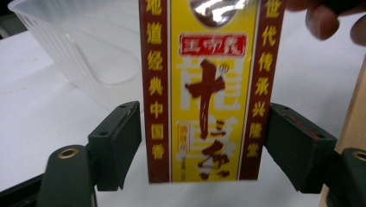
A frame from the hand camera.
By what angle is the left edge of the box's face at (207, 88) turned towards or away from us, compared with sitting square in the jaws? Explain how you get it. Normal (right, down, forward): (0.01, 0.30, -0.95)
Line between the fingertips: (1.00, 0.01, 0.00)
Result: 1 degree towards
